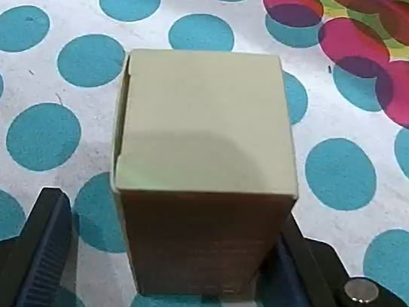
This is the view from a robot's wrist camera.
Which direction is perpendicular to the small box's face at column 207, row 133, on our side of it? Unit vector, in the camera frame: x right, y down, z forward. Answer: [0.09, -0.45, -0.89]
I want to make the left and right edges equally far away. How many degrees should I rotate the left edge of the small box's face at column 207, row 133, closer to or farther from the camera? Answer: Turn it farther from the camera by 6 degrees.
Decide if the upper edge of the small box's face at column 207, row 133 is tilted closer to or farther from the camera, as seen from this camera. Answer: Farther.
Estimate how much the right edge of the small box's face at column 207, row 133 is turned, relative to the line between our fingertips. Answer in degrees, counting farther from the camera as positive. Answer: 1
